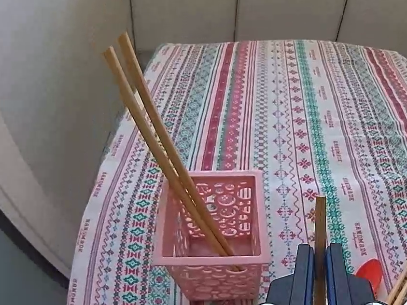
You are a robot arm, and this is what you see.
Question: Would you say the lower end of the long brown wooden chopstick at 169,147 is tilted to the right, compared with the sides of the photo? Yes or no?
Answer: yes

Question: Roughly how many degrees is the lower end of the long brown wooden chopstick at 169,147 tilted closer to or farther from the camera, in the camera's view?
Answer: 12° farther

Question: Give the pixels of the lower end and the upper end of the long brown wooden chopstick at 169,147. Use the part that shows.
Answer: 231,255 and 121,34

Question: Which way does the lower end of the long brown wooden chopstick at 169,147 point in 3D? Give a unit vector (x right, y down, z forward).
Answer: (0.44, 0.87, 0.25)

